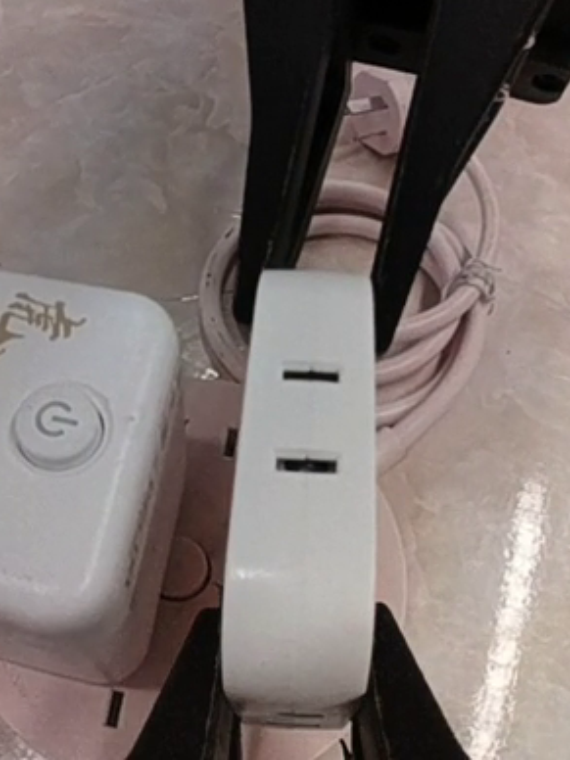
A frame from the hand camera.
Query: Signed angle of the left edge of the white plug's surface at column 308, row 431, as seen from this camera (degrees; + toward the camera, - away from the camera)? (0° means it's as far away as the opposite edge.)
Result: 3
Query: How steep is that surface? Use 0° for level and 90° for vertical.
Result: 4°
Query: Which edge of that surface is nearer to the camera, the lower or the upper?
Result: the lower edge
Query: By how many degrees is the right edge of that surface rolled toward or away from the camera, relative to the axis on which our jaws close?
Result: 2° away from the camera
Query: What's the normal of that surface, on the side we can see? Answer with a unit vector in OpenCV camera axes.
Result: [0.01, -0.54, -0.84]
